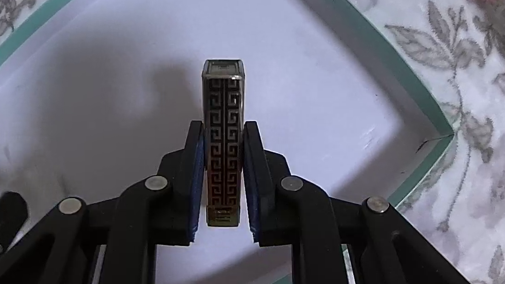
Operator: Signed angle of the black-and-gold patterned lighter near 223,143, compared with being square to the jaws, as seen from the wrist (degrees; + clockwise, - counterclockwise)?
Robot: -1
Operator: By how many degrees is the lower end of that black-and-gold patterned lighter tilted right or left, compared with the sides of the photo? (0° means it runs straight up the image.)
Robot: 0°.
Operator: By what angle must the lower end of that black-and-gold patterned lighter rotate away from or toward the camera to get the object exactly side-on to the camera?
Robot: Turn it toward the camera by 29°.
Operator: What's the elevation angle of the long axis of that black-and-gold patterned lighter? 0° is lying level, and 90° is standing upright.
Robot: 30°.
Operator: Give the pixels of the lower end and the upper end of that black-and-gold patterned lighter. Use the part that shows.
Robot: 224,227 and 223,59
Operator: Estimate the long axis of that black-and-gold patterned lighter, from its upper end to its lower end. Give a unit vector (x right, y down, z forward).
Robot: x=-0.03, y=0.90, z=0.43
